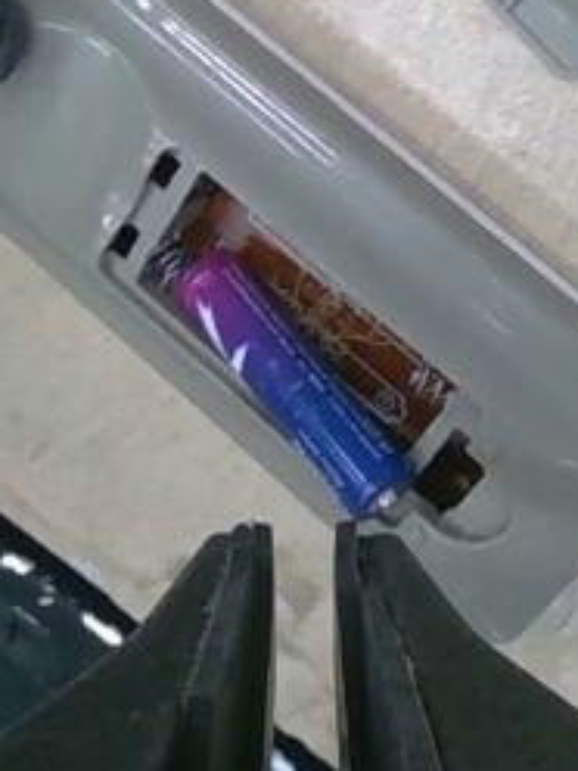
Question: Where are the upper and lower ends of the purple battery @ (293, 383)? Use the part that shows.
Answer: (193, 262) and (393, 505)

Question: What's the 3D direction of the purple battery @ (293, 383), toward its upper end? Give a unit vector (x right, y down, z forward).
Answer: x=-0.62, y=-0.75, z=0.23

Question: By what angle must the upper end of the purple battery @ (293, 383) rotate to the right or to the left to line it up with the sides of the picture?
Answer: turn it to the right by 39°

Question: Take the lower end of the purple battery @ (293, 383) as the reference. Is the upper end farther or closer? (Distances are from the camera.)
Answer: farther

